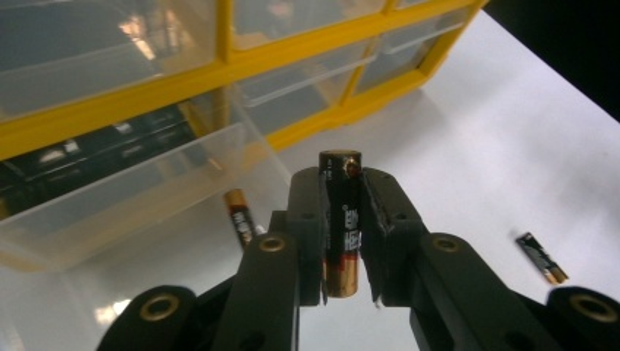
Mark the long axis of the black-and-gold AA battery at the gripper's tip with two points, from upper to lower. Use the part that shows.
(343, 151) and (343, 296)
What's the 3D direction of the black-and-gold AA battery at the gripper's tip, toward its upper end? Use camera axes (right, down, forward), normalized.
[-0.01, -0.99, -0.15]
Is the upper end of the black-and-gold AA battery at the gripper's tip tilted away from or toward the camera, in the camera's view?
Toward
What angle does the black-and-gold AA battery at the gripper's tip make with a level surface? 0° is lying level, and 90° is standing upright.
35°
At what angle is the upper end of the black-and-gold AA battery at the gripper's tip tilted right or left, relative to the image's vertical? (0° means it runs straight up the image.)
0°
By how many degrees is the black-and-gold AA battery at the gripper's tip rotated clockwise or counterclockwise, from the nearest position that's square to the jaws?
1° counterclockwise
